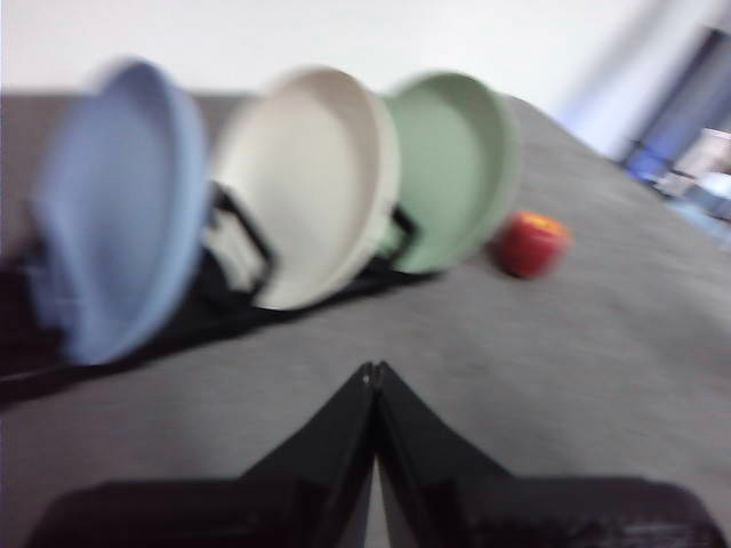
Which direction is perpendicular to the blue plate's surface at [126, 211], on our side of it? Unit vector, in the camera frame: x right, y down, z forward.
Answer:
[-0.61, -0.14, -0.78]
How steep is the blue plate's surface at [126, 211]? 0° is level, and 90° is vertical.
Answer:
65°
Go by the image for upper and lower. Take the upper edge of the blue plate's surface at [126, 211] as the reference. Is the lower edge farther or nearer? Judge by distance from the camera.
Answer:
Nearer
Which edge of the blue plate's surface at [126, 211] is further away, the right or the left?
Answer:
The left edge
